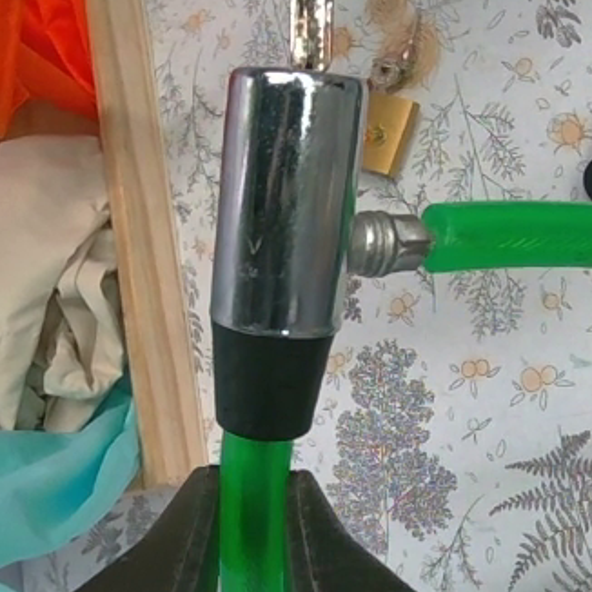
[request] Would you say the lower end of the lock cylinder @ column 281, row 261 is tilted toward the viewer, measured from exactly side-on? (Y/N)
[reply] N
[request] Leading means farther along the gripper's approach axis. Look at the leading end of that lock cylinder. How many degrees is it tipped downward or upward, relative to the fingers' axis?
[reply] upward by 60 degrees
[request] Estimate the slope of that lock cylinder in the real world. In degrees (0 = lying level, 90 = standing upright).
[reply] 13 degrees
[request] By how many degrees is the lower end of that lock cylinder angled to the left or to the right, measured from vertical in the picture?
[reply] to the left by 6 degrees
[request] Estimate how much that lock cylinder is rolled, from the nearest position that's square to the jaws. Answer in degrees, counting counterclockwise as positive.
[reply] -7
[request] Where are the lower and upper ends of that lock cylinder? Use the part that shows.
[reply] column 262, row 440 and column 302, row 70
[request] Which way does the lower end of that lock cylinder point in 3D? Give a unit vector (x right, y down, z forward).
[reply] x=-0.11, y=0.97, z=0.22
